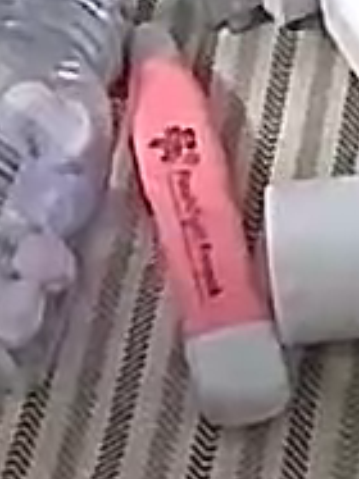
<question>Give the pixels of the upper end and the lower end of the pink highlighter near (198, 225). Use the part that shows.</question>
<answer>(146, 25) and (253, 424)</answer>
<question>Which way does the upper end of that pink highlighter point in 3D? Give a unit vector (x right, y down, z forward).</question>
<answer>(-0.20, -0.80, 0.57)</answer>
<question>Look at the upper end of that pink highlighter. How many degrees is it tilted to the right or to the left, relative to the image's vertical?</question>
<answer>15° left</answer>
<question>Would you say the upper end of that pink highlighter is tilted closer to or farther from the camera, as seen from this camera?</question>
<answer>farther</answer>
